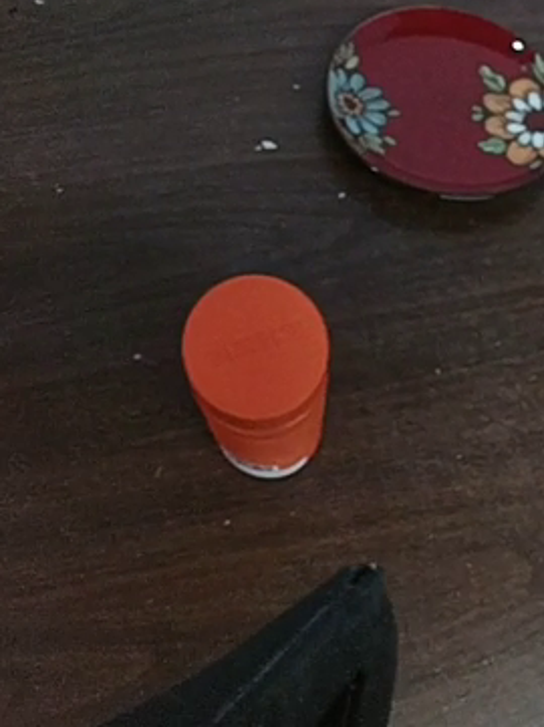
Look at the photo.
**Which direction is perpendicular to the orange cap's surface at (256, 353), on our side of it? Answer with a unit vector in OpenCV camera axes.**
(-0.03, -0.31, -0.95)

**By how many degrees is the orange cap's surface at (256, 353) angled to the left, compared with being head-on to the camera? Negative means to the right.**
3

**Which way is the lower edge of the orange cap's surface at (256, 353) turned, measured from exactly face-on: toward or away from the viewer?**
Toward

